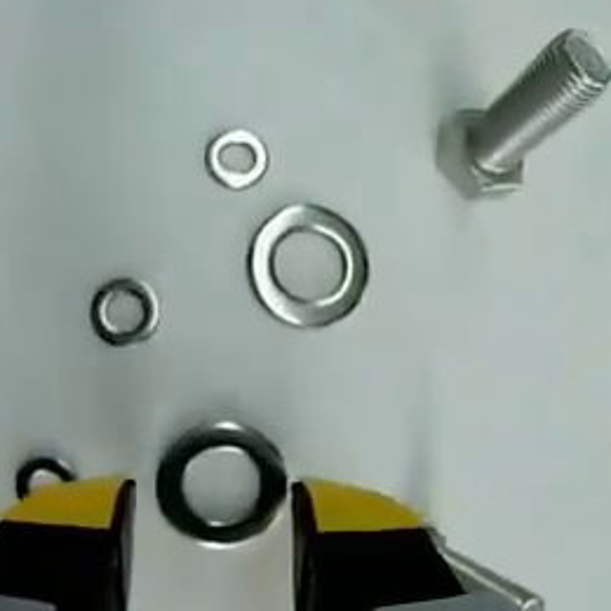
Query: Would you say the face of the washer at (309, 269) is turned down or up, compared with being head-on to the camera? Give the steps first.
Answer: Normal (right, down, forward): [0.23, -0.16, -0.96]
Result: up
